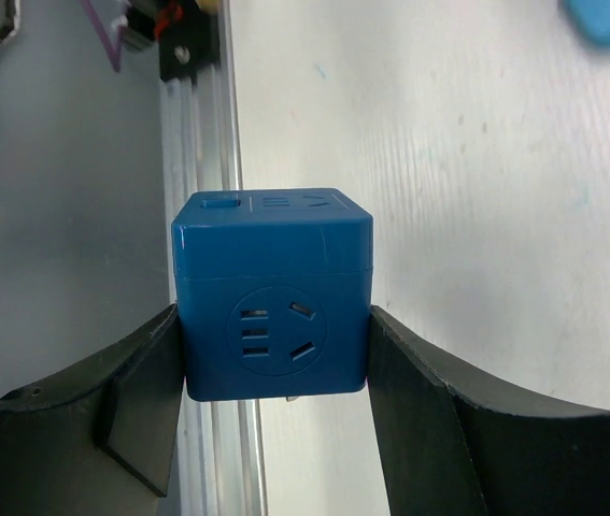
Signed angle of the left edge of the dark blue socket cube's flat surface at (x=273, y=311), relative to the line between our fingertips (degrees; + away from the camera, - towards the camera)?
-6
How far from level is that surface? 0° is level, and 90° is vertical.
42°
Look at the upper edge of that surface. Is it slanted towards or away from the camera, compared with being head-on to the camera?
Towards
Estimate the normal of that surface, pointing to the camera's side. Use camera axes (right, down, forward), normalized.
(0.15, 0.19, -0.97)
